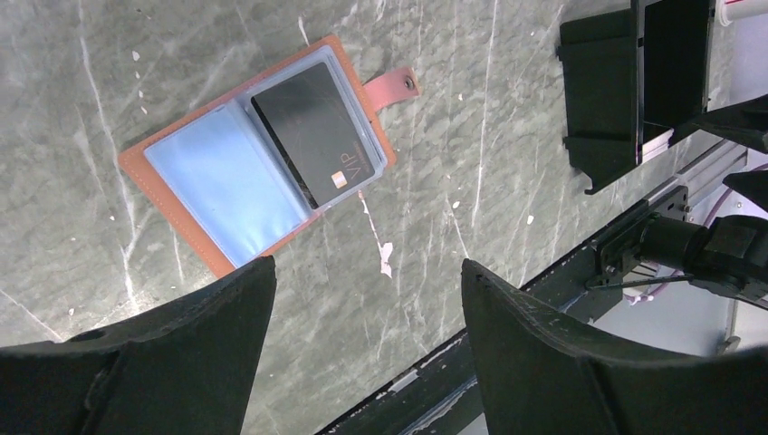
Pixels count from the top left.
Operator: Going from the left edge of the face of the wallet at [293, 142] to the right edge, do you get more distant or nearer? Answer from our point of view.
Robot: More distant
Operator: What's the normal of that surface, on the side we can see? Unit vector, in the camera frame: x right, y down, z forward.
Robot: x=0.42, y=0.28, z=-0.86
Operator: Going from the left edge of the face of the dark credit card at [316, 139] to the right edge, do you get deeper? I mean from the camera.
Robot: Yes
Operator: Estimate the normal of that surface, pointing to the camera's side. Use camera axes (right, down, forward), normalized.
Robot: x=0.43, y=0.28, z=-0.86
